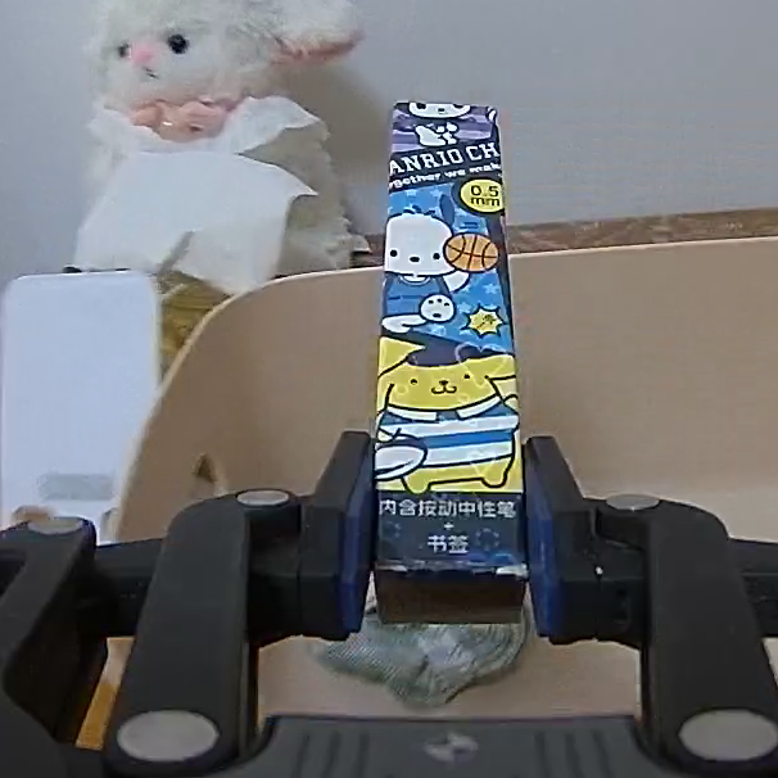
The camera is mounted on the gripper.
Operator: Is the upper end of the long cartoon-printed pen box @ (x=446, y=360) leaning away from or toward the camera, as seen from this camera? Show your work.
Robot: Ends: upper (x=441, y=102); lower (x=451, y=617)
Axis, lower to upper (right, down, forward): x=0.03, y=-0.78, z=0.63
Result: away from the camera
